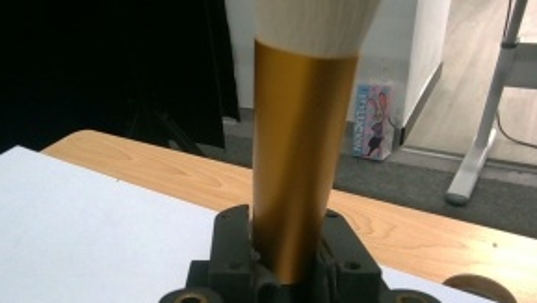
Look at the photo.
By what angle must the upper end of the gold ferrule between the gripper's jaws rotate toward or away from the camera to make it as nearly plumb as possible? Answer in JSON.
{"turn": "away", "degrees": 2}

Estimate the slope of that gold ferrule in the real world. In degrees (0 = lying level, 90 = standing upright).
79 degrees

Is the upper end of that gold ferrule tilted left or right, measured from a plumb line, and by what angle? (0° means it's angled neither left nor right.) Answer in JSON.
{"direction": "right", "degrees": 10}

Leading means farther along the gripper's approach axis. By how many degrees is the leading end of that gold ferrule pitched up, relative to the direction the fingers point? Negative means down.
-66

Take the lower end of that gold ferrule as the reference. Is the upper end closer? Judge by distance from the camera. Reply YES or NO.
YES

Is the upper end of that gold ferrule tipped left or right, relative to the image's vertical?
right

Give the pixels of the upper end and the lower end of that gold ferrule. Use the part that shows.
(316,49) and (276,282)

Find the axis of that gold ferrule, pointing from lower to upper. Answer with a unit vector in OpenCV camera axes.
[0.10, -0.85, -0.52]

